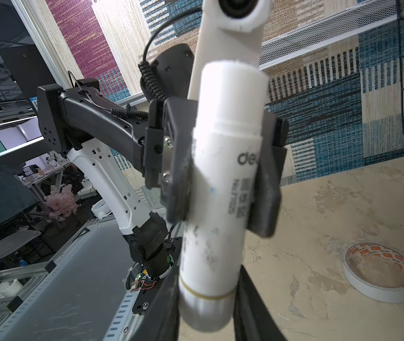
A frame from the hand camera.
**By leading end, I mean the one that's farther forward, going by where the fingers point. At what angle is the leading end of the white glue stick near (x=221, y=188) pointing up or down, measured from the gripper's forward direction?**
75° up

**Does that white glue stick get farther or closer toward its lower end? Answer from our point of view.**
Farther

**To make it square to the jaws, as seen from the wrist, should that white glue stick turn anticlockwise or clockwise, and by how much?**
Turn it 7° anticlockwise

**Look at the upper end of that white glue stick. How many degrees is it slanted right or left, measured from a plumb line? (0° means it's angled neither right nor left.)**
27° right

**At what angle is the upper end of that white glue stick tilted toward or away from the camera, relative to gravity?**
7° away

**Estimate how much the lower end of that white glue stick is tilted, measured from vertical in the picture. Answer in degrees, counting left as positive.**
7

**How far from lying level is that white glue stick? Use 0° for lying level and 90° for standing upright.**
62°

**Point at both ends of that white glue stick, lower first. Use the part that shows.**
(x=202, y=331) and (x=238, y=61)

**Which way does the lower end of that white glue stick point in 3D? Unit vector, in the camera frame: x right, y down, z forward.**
x=-0.11, y=0.97, z=0.21

